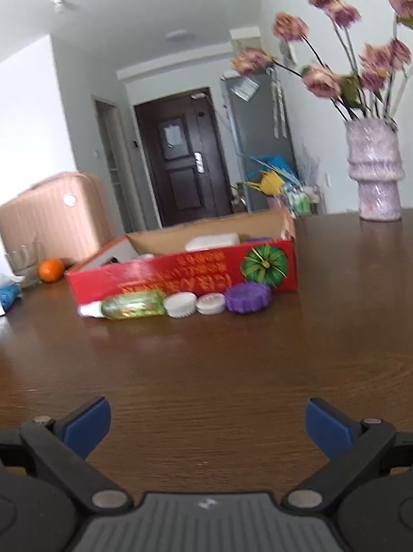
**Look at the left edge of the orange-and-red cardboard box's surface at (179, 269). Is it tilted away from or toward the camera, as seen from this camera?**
Away

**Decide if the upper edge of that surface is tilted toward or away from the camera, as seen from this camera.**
Toward

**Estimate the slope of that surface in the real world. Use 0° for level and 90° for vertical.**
90°

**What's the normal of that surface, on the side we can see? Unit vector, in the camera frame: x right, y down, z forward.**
x=-0.18, y=0.36, z=-0.92

